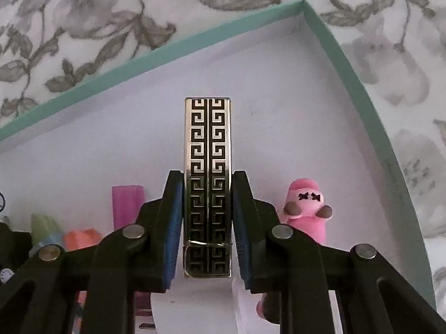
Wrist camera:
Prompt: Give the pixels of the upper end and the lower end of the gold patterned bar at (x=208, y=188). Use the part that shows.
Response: (x=206, y=97) and (x=209, y=277)

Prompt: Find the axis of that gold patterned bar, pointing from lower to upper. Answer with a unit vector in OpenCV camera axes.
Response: (-0.03, -0.99, 0.10)

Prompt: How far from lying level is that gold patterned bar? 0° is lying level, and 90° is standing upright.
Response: 1 degree

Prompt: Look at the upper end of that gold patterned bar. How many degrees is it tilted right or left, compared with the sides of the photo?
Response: left by 1 degree

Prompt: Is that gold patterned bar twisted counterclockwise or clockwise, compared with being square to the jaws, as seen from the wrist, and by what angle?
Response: counterclockwise by 1 degree

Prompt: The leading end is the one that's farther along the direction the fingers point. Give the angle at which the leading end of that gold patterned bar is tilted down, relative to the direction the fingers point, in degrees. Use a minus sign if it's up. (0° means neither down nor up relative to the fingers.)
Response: -57

